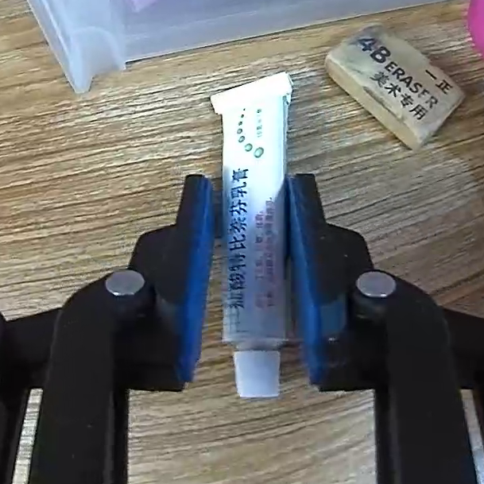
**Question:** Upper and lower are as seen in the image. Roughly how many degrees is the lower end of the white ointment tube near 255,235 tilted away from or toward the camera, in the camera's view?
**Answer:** 17° toward the camera

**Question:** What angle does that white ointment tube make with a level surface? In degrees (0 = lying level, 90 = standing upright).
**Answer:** 1°

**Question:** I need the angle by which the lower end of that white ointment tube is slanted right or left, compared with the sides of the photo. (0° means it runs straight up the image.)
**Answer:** 0°

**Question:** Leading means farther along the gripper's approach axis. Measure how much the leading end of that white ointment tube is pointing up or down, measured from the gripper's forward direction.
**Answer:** 40° up

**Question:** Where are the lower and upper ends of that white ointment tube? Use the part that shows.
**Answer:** 256,397 and 254,72

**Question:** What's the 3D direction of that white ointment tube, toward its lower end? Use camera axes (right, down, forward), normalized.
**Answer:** [0.00, 0.97, -0.25]

